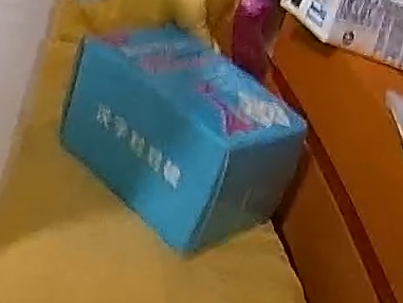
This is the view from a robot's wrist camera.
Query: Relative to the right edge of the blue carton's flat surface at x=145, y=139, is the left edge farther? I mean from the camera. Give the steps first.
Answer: Normal (right, down, forward): (-0.55, 0.09, -0.83)
Result: yep
